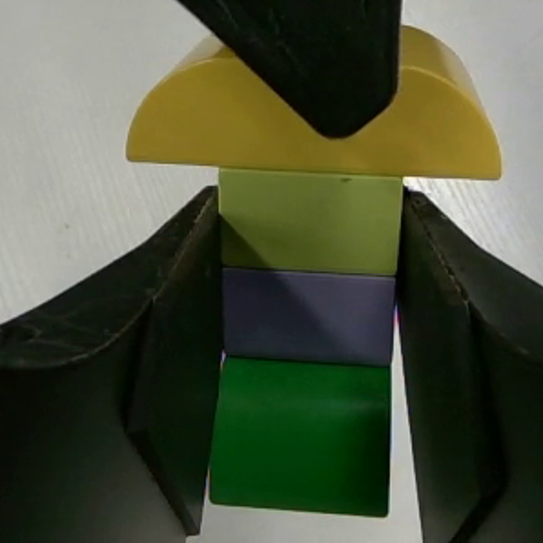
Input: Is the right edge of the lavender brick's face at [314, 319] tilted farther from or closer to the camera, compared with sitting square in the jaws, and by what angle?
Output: 2 degrees closer
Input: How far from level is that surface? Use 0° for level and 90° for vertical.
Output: 39 degrees
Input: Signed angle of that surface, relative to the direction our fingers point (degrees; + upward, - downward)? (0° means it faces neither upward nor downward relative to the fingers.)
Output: 35
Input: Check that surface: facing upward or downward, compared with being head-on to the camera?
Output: down
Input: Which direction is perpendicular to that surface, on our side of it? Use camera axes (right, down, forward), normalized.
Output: x=-0.10, y=0.45, z=-0.89
